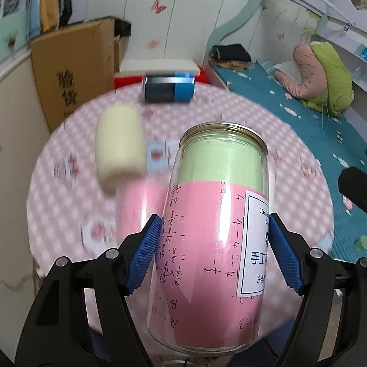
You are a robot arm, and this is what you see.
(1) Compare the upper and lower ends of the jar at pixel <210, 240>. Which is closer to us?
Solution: lower
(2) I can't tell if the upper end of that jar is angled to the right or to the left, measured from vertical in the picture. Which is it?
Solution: right
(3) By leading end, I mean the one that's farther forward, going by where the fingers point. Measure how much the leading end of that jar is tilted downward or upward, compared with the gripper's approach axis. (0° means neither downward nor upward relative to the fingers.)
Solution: up by 45 deg
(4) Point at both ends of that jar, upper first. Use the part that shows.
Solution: <226, 122> and <193, 354>
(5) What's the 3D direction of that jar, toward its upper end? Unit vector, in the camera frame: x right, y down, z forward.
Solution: x=0.20, y=-0.89, z=0.40
